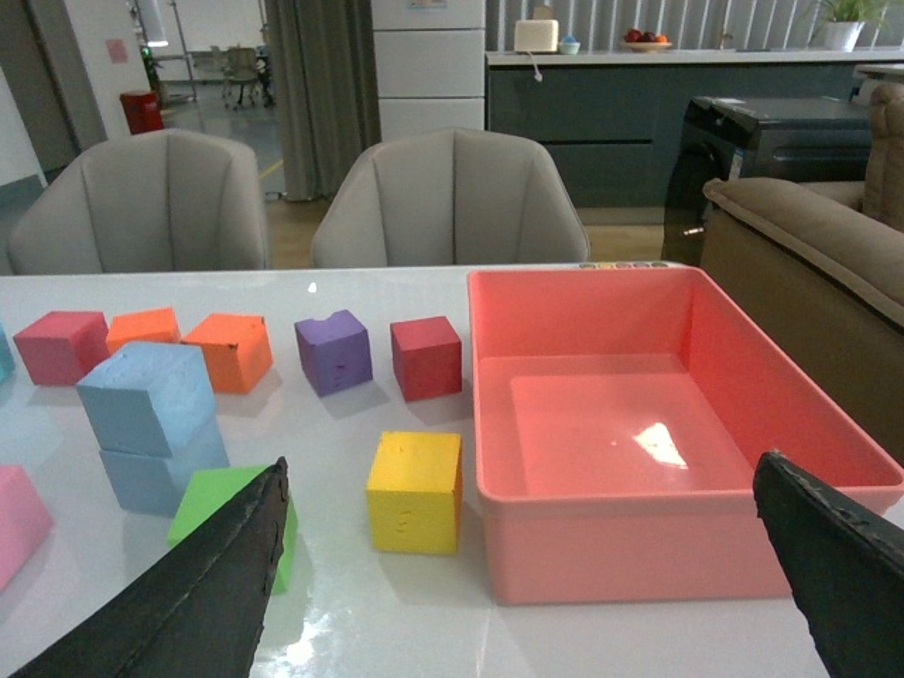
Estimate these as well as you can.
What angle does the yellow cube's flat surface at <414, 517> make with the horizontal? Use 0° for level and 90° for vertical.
90 deg.
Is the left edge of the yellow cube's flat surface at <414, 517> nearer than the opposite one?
No.
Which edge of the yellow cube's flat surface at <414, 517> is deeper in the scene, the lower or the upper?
Lower.
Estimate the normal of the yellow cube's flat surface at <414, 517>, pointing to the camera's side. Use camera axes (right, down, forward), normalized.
(-0.08, 0.50, -0.86)
